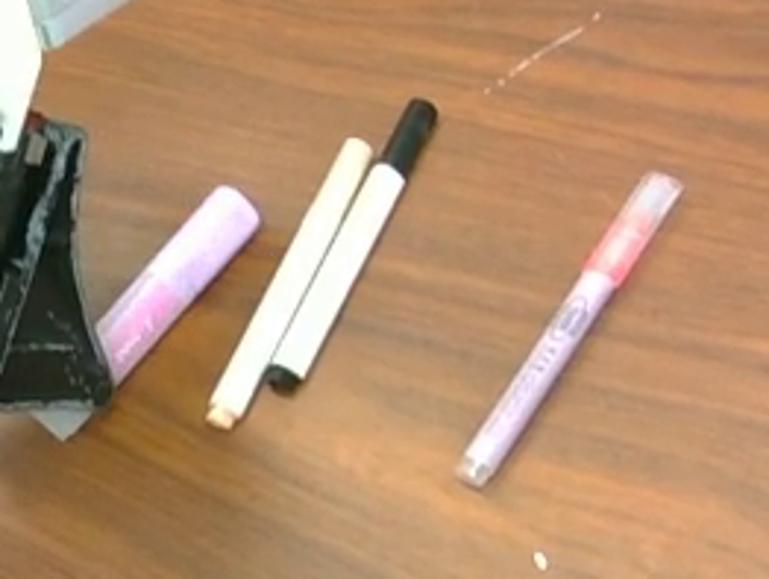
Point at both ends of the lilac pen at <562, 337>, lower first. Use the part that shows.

<466, 483> and <668, 176>

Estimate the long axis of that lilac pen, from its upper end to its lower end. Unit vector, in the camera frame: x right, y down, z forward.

(-0.48, 0.81, -0.34)

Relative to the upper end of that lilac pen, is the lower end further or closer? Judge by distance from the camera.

closer

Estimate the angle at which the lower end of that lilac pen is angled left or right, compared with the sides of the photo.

33 degrees left

